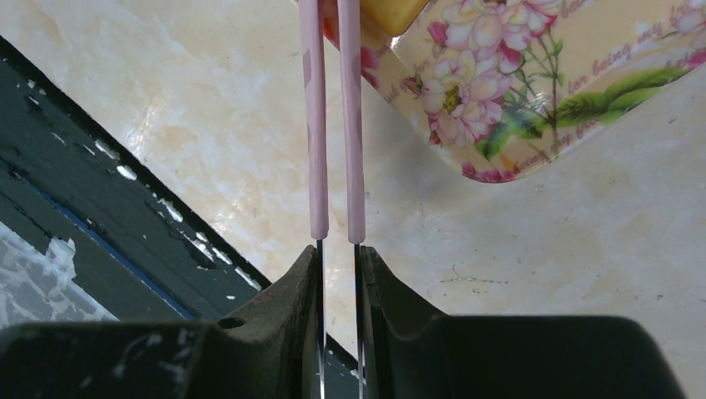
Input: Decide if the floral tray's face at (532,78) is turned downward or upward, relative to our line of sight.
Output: downward
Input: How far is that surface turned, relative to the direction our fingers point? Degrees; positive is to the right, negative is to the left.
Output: -14
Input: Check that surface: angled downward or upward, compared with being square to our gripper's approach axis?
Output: upward
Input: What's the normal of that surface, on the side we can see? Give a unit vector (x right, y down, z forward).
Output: [-0.22, 0.43, -0.88]
